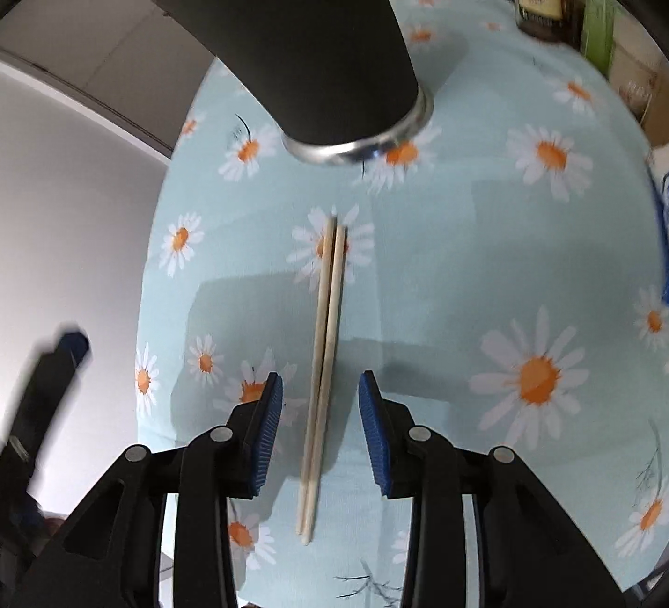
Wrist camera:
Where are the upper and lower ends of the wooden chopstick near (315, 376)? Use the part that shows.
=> (332, 215) and (298, 534)
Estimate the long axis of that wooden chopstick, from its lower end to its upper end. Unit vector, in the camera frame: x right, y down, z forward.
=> (0.09, -0.98, 0.20)
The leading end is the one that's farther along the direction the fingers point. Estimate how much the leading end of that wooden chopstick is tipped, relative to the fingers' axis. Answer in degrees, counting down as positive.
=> -65
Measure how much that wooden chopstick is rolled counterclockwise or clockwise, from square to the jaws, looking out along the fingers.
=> 6 deg clockwise
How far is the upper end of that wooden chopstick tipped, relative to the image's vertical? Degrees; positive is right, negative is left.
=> 6
